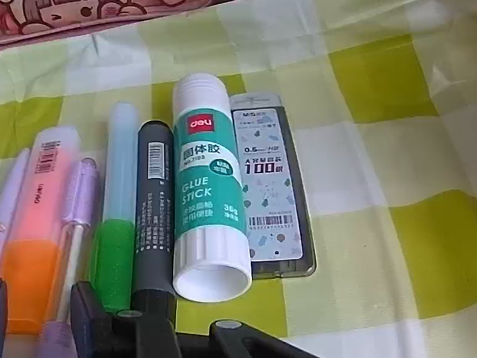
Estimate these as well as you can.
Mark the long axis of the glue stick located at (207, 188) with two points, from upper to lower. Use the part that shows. (198, 73) and (210, 303)
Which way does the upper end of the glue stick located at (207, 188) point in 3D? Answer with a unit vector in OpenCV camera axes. x=-0.09, y=-0.75, z=0.66
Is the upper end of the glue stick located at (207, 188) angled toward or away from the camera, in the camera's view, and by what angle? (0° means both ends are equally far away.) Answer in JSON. {"direction": "away", "degrees": 43}
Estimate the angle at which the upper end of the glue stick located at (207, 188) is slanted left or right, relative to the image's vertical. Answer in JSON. {"direction": "left", "degrees": 3}
